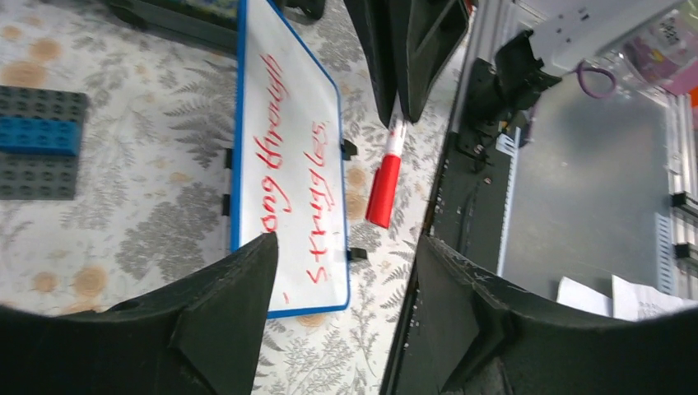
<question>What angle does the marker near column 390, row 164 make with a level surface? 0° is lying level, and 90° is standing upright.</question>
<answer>3 degrees</answer>
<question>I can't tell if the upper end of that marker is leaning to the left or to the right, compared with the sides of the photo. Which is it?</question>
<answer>right</answer>
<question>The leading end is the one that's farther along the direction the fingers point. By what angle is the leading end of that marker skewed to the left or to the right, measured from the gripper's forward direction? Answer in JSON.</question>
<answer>{"direction": "right", "degrees": 14}</answer>
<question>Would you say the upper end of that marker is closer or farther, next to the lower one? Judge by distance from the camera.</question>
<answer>farther</answer>
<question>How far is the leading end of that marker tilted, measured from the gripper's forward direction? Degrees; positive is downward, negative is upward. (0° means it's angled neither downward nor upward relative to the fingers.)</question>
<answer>-22</answer>
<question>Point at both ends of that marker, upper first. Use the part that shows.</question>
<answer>column 404, row 99 and column 376, row 226</answer>
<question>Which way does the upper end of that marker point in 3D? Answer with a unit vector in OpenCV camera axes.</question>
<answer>[0.23, -0.92, 0.31]</answer>
